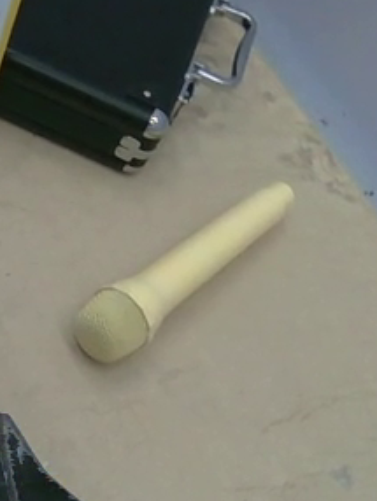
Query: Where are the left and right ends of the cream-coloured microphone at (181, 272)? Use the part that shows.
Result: (82, 349) and (289, 187)
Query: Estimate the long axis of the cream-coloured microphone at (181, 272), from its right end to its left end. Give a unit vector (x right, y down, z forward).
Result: x=-0.54, y=0.42, z=-0.73
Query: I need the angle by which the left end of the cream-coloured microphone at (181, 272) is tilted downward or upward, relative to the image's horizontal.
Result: Downward by 38 deg.
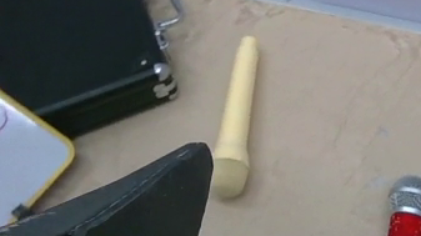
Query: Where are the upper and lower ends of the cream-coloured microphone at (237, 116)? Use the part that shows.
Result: (249, 36) and (225, 198)
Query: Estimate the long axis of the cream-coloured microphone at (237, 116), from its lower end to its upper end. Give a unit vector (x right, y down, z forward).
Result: x=0.14, y=-0.78, z=0.61
